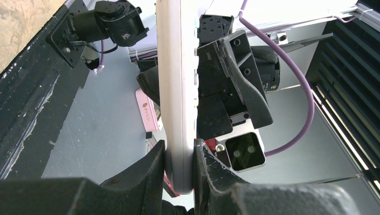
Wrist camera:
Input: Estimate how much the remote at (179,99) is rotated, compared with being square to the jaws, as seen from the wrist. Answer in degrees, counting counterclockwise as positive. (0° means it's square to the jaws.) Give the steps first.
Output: Ends: upper (177,0); lower (180,194)
Axis, lower to upper (right, down, forward): x=0.00, y=-0.95, z=-0.31
Fingers: x=0.01, y=-0.74, z=0.67
Result: 0
